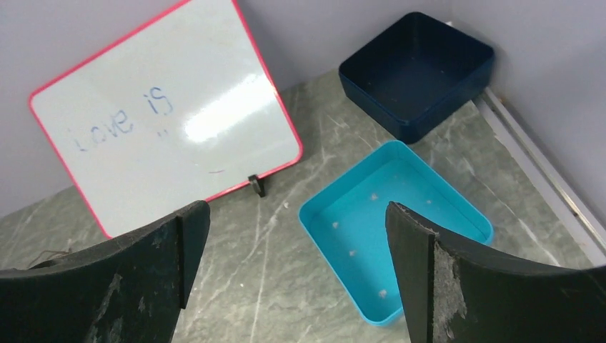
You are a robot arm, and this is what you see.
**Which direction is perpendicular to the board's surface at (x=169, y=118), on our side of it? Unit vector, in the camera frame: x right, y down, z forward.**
x=-0.14, y=0.23, z=-0.96

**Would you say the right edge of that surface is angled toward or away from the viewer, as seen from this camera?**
toward

